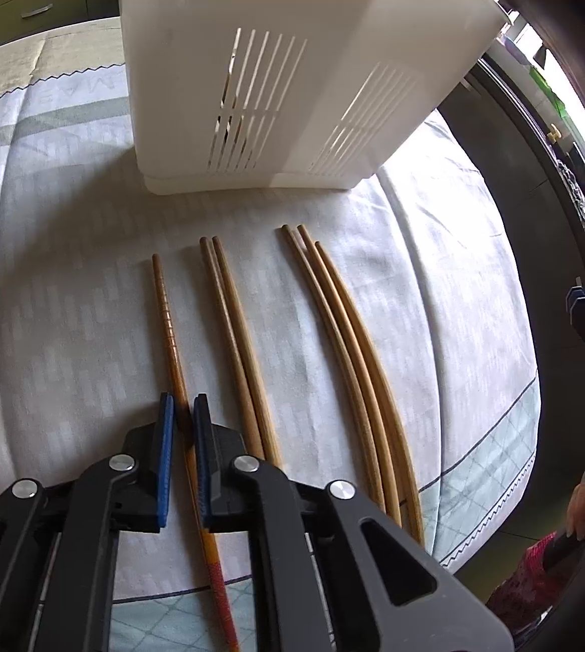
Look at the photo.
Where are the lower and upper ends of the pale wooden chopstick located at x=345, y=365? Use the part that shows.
x=380, y=511 and x=286, y=224
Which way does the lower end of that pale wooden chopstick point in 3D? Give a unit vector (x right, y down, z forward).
(0.37, 0.93, -0.04)
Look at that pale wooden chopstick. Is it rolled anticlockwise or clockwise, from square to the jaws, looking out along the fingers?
anticlockwise
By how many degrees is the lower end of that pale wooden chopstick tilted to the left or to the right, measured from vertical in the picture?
18° to the right
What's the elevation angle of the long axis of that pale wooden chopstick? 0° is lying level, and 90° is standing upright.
0°
